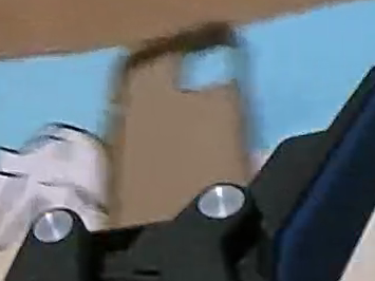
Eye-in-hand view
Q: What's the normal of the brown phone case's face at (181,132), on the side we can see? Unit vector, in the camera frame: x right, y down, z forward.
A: (-0.46, -0.60, -0.66)
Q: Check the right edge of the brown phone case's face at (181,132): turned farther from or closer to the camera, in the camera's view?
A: Closer to the camera
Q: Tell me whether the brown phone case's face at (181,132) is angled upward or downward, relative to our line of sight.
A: Upward
